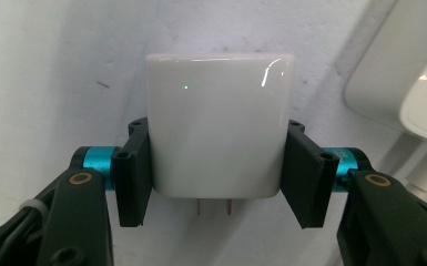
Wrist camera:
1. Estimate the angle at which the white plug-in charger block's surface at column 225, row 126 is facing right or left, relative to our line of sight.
Right by 5 degrees
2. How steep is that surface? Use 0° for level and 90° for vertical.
1 degree
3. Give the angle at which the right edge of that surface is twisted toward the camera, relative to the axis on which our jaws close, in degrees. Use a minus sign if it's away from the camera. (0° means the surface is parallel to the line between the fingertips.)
2
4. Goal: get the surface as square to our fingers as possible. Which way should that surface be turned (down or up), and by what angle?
0 degrees
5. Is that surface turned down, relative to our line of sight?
Yes
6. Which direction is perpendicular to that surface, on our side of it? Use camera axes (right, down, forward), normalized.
[0.04, 0.30, -0.95]
